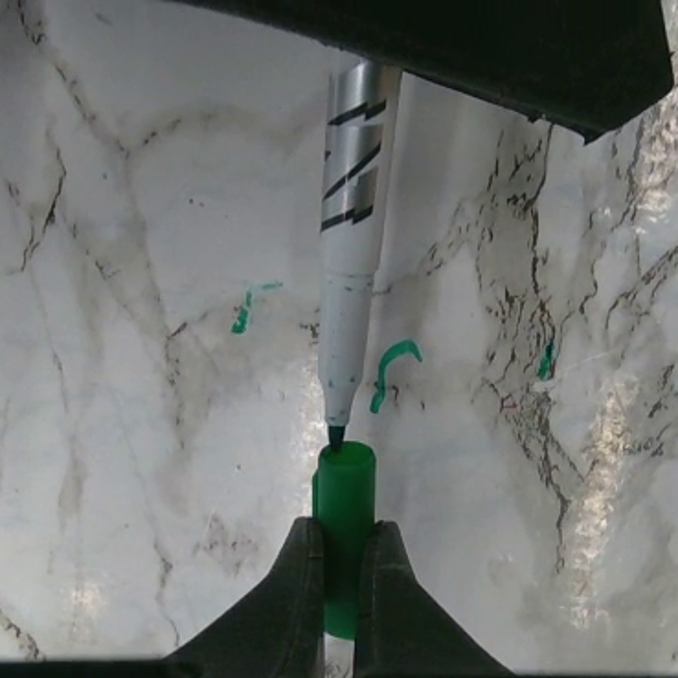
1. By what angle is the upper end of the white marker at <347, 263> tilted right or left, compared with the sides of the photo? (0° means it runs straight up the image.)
4 degrees right
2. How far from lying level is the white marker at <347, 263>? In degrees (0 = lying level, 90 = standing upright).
22 degrees
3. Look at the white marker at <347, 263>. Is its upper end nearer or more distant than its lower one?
Nearer
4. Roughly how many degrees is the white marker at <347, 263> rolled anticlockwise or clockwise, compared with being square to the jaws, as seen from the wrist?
6 degrees clockwise
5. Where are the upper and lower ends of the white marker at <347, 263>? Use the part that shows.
<361, 55> and <335, 447>
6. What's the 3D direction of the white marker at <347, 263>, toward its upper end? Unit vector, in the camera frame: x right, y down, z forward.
[0.06, -0.88, -0.47]
